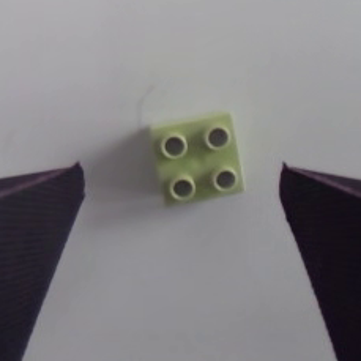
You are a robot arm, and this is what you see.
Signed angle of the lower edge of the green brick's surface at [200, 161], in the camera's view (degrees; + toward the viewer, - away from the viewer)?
-12
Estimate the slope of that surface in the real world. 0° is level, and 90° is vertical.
1°
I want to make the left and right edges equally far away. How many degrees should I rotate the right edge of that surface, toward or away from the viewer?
Turn it toward the viewer by 5°
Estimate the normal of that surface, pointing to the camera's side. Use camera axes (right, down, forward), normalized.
[0.02, 0.26, -0.97]
